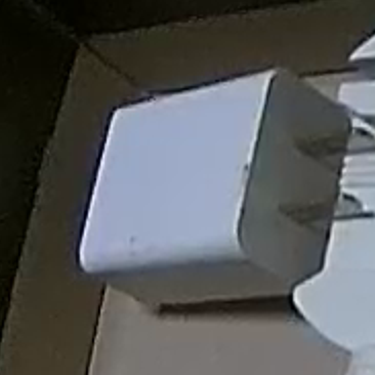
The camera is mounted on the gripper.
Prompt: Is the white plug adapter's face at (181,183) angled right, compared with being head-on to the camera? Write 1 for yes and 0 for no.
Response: 0

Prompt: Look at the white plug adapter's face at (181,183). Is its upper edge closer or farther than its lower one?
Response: farther

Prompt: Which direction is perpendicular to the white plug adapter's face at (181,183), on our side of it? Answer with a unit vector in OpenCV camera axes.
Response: x=-0.71, y=-0.35, z=-0.61

